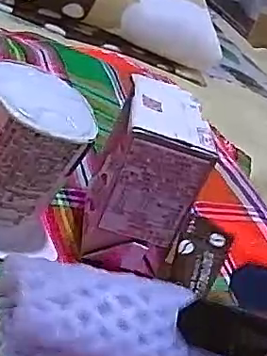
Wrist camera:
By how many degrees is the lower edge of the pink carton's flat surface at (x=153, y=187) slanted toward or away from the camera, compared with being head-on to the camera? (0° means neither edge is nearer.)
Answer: away by 33°
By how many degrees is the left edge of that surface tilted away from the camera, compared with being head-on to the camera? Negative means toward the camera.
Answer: -2
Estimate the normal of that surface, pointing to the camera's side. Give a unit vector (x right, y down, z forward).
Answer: [0.00, 0.53, -0.85]
